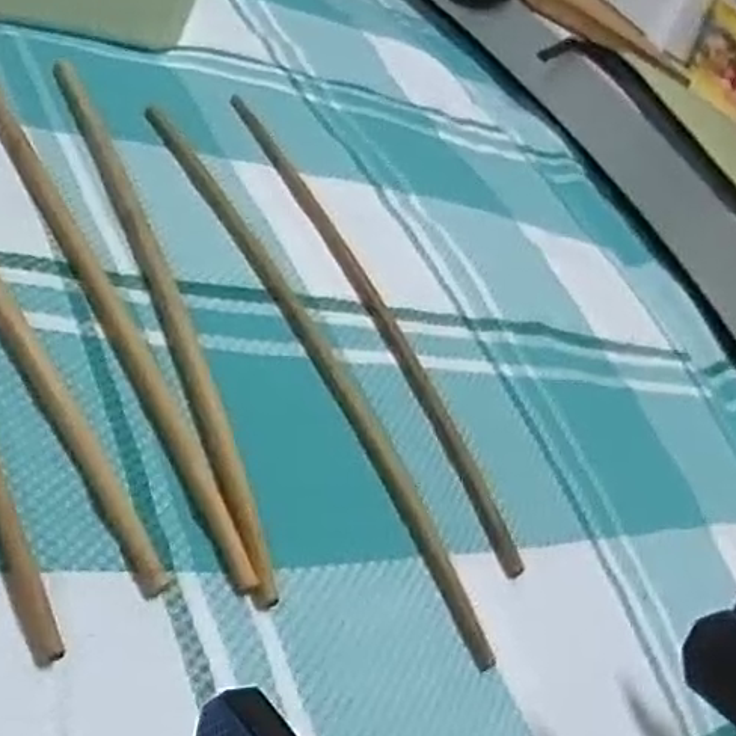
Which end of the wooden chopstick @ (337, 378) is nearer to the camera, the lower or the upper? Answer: the lower end
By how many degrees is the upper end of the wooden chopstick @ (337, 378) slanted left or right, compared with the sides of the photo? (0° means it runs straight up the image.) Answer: left by 31 deg
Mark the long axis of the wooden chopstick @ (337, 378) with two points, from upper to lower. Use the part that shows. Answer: (150, 107) and (490, 669)
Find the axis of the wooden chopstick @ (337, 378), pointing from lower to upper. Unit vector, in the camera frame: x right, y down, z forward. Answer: x=-0.50, y=-0.74, z=0.46
